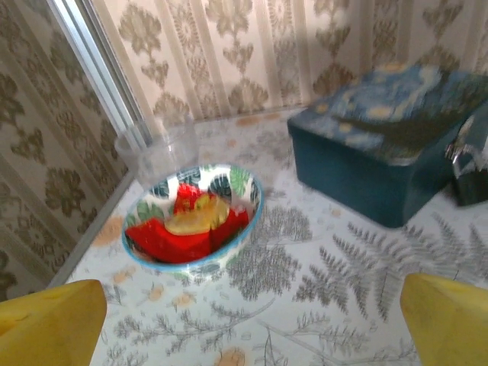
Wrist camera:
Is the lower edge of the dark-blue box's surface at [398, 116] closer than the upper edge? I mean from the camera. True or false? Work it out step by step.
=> Normal (right, down, forward): [-0.21, -0.77, -0.60]
Result: True
